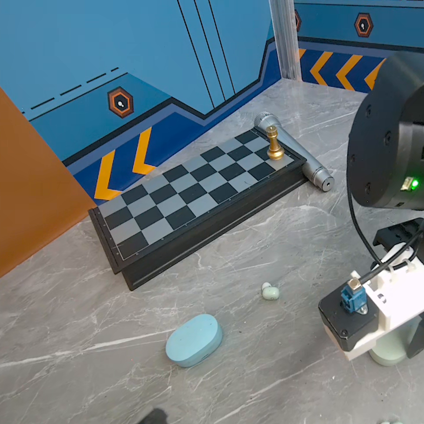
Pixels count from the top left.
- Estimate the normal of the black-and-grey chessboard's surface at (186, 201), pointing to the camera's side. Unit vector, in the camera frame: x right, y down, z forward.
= [-0.33, -0.72, -0.61]
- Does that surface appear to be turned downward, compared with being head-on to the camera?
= no
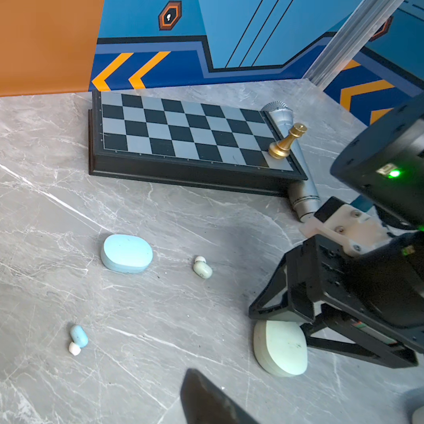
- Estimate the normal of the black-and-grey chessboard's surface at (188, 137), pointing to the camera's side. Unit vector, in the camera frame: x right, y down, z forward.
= [0.48, -0.60, -0.64]
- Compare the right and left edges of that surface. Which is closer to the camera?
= left
